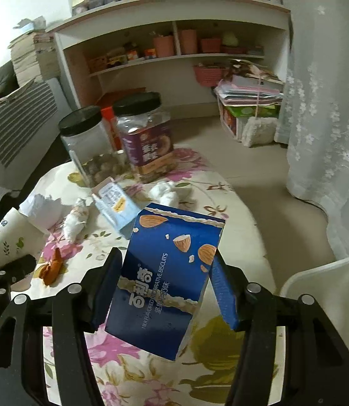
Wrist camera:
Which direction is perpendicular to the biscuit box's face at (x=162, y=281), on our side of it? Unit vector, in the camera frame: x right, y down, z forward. x=-0.22, y=-0.28, z=-0.93
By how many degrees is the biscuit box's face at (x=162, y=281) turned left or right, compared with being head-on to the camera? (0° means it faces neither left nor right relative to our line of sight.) left by 17°
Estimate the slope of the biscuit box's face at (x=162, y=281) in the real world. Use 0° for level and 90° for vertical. 26°
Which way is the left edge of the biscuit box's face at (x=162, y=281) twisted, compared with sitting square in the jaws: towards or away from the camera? away
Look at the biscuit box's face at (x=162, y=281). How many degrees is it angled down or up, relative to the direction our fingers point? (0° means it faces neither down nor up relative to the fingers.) up by 31°
